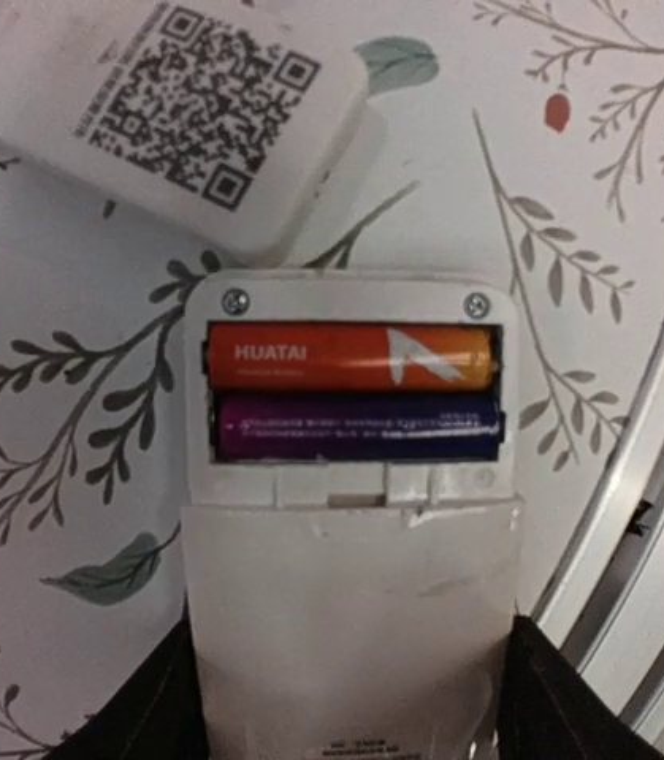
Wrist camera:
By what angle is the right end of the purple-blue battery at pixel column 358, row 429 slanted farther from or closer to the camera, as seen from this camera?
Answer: Farther by 5°.
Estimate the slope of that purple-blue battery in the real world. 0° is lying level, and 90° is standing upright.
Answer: 1°.
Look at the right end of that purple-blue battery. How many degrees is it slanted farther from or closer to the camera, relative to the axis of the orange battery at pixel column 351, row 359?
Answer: Closer by 1°.
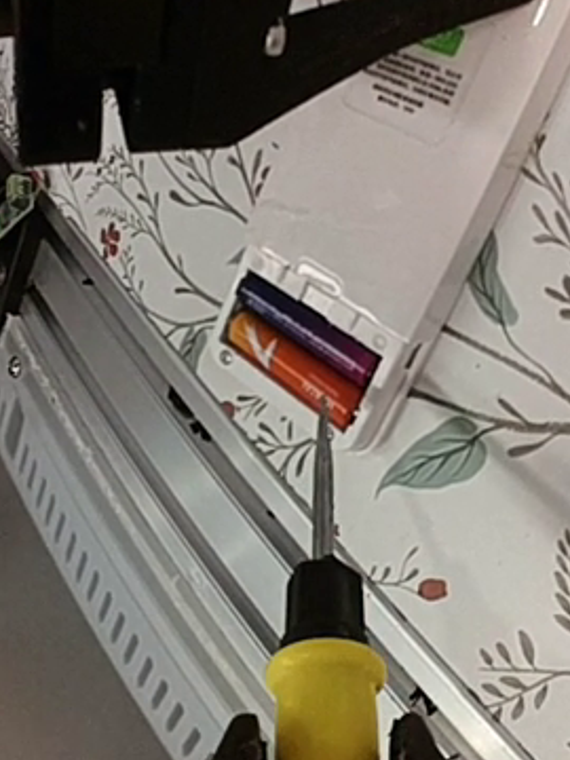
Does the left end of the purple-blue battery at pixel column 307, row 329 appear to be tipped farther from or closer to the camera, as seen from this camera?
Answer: Farther.
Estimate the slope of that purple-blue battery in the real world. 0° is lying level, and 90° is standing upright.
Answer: 6°.
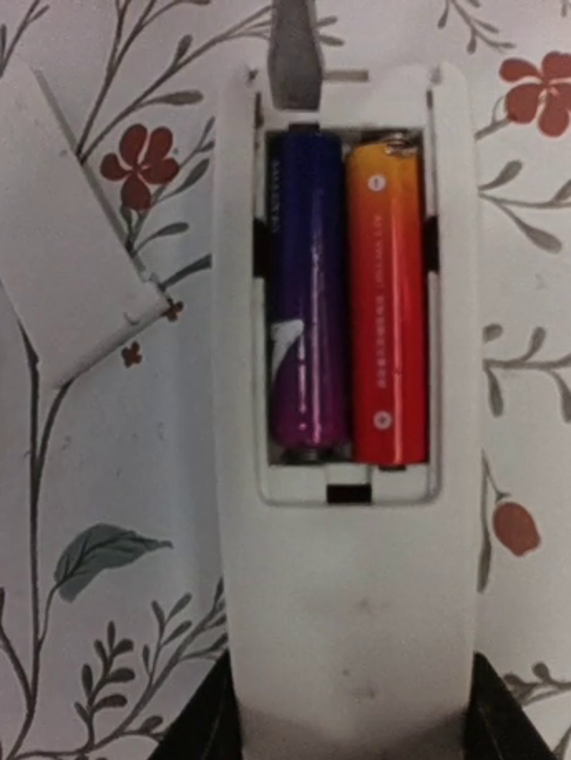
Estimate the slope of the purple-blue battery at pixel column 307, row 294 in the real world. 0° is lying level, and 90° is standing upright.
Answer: 1°.
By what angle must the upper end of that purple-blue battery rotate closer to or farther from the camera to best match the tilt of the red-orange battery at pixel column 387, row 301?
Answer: Turn it closer to the camera by 1°.
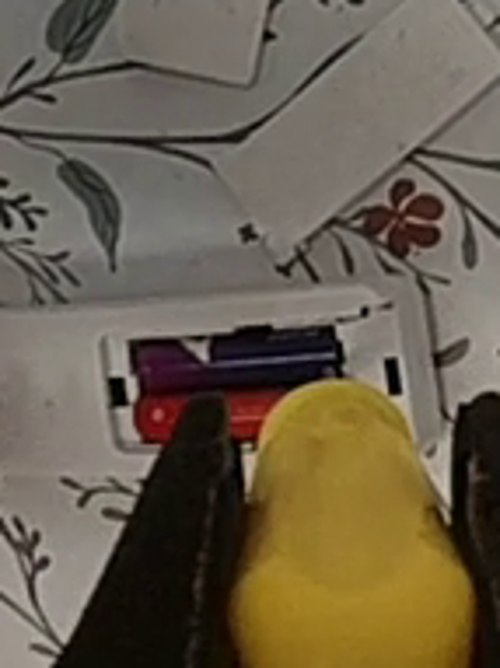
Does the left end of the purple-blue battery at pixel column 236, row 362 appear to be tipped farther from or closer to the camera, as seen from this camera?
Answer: Farther.
